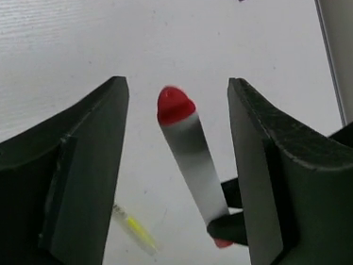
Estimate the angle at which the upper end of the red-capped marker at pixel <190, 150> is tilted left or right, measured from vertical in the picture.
left by 22°
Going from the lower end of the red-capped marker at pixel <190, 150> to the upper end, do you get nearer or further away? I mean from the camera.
nearer
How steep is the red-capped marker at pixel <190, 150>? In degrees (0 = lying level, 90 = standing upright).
25°
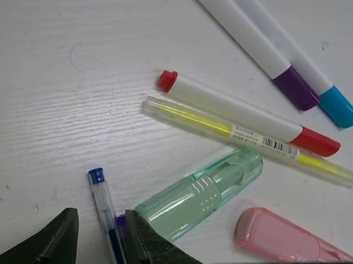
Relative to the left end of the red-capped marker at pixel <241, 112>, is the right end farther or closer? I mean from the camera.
farther
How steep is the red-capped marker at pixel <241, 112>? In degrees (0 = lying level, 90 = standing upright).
2°
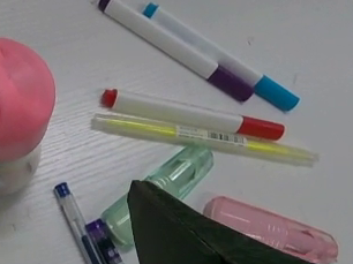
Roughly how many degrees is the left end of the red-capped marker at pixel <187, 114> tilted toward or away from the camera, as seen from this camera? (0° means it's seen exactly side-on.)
toward the camera by 20°
